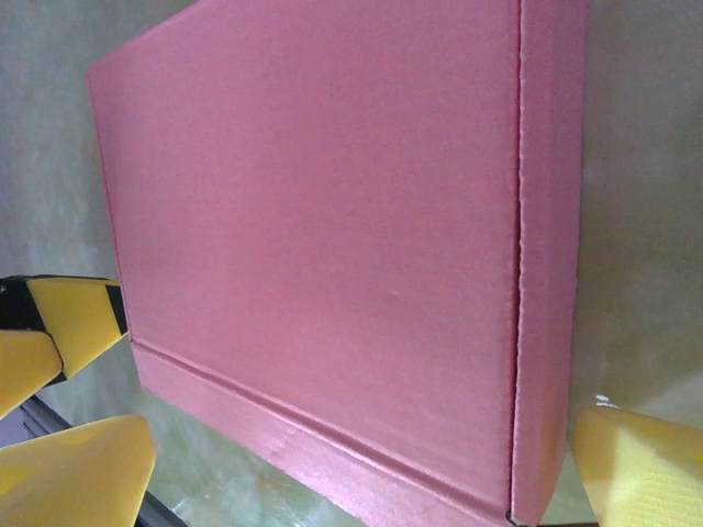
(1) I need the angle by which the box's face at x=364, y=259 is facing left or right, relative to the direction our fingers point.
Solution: Left by 40°
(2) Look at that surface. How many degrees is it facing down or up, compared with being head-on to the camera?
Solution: Down by 12°
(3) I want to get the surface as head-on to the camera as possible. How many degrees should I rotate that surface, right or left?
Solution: Turn it right by 39°
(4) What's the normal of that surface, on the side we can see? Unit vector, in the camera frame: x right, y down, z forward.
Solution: [-0.65, 0.17, -0.74]
